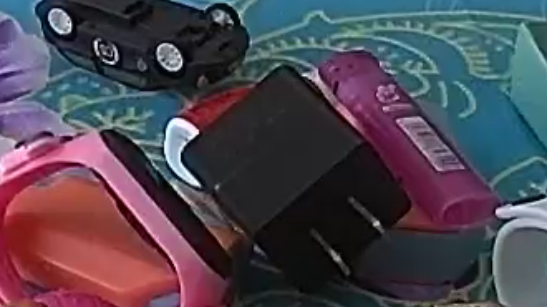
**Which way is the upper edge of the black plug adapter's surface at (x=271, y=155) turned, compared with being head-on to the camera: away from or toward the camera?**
away from the camera

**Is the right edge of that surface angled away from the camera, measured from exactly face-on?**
nope

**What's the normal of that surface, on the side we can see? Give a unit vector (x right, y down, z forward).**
x=-0.52, y=-0.62, z=-0.59

